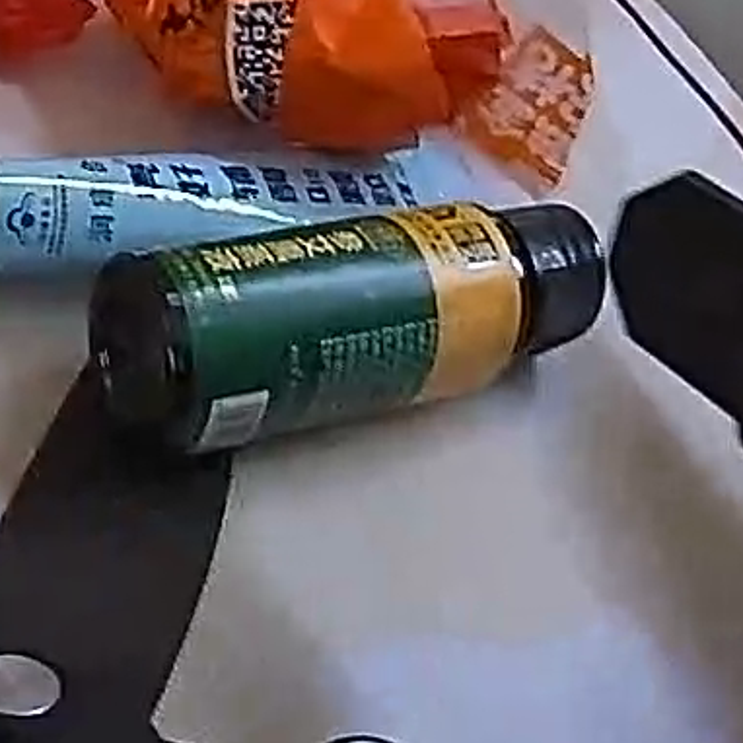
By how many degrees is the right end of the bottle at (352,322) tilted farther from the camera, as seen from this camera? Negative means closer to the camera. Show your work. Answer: Ends: right (603,256); left (95,379)
Axis, left to right (right, down, forward): [0.81, -0.18, 0.56]
Result: 35
